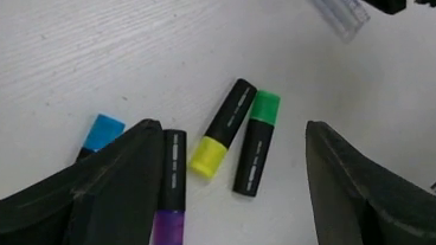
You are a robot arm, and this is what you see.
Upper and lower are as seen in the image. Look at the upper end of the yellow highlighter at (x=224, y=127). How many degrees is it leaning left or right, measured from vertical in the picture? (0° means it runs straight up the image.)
right by 29 degrees

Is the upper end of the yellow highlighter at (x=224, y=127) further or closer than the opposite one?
further

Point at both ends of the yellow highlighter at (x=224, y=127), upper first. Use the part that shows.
(x=249, y=82) and (x=198, y=173)

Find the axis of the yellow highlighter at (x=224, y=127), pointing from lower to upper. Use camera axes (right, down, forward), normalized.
x=0.46, y=-0.81, z=0.37

